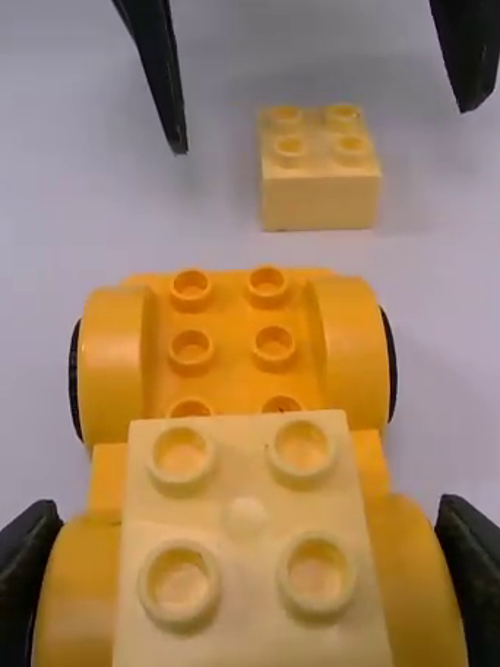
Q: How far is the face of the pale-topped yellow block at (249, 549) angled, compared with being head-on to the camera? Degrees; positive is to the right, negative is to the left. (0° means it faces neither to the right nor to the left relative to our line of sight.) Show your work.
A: Normal (right, down, forward): x=0.00, y=-0.63, z=-0.78
Result: 0
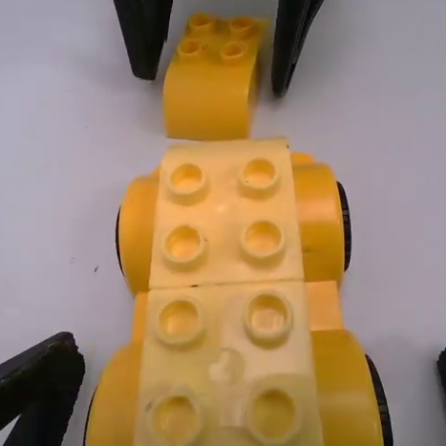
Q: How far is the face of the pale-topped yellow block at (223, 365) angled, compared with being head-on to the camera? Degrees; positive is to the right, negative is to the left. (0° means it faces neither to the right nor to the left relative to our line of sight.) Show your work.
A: Normal (right, down, forward): x=-0.11, y=-0.51, z=-0.85
Result: -7
